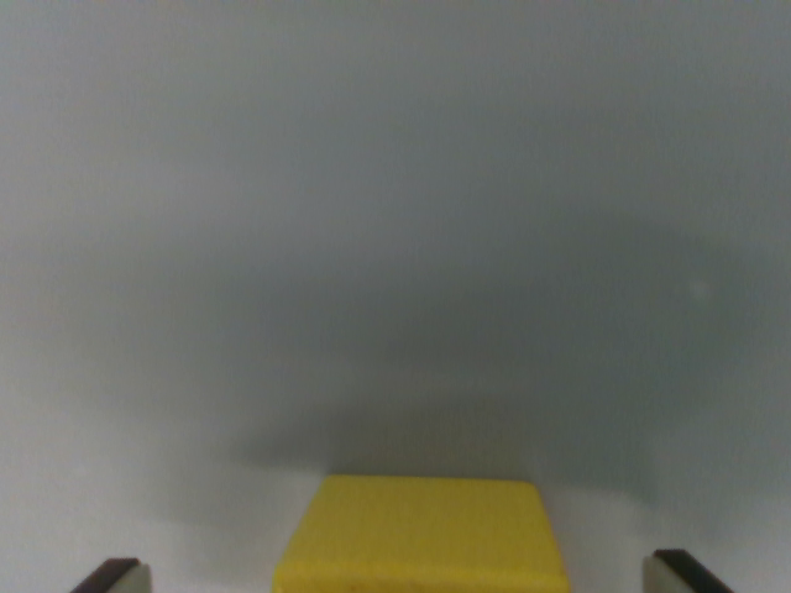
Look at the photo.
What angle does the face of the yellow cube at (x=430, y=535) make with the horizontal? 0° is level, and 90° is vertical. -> 90°
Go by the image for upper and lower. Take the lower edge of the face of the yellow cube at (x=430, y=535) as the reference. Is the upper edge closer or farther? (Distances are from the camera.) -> Farther
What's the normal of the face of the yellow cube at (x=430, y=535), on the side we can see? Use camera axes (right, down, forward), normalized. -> [0.04, -1.00, -0.09]
